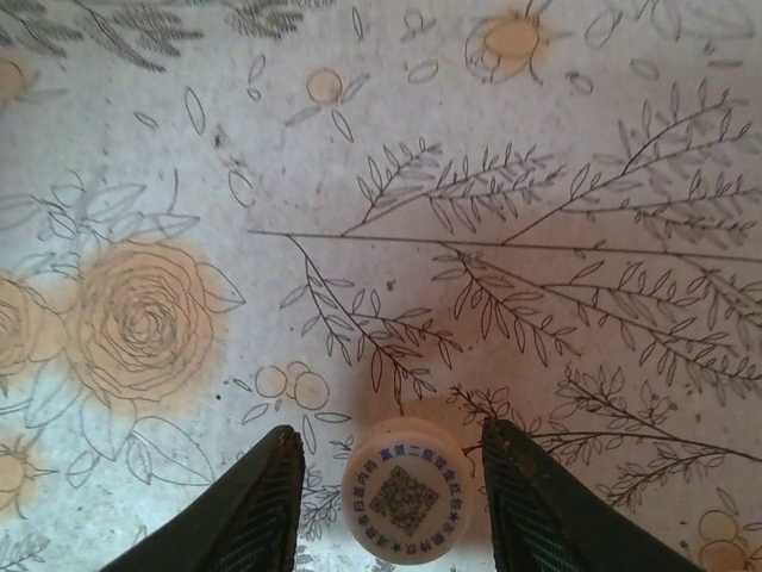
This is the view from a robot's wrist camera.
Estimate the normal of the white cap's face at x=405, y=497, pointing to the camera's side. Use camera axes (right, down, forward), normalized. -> [-0.07, 0.04, -1.00]
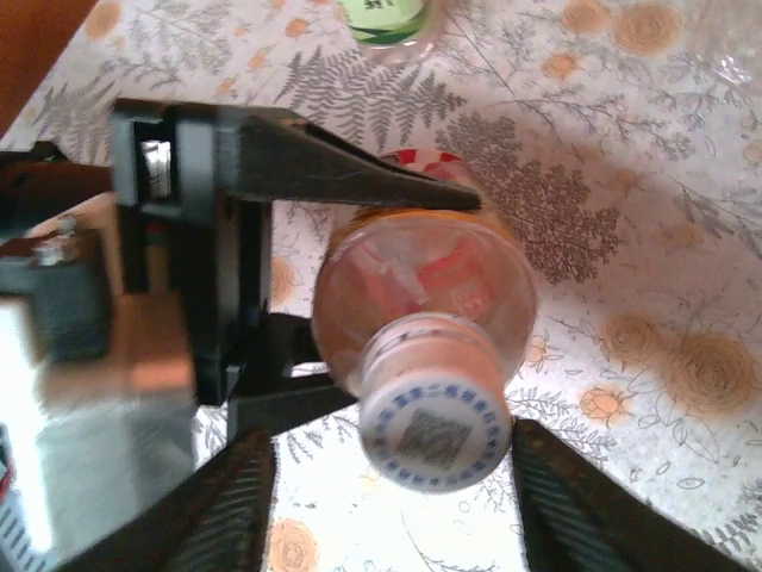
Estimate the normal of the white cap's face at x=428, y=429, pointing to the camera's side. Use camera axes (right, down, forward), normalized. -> [0.01, 0.38, -0.93]
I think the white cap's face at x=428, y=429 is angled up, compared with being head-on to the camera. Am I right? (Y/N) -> N
